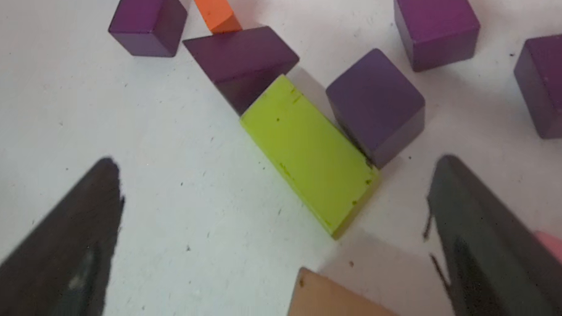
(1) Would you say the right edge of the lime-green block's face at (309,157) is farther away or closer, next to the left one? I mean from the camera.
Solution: closer
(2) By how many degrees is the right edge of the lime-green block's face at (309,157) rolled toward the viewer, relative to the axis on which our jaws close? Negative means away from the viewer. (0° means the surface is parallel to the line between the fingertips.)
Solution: 14
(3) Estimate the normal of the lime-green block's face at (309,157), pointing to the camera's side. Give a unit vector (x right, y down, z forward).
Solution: (-0.24, -0.23, -0.94)
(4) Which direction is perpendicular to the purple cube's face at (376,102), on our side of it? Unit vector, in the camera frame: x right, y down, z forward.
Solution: (-0.23, -0.17, -0.96)
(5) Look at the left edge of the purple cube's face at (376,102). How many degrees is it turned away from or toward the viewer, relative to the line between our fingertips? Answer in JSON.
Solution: {"direction": "away", "degrees": 14}
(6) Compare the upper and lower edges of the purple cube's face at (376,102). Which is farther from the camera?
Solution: the upper edge
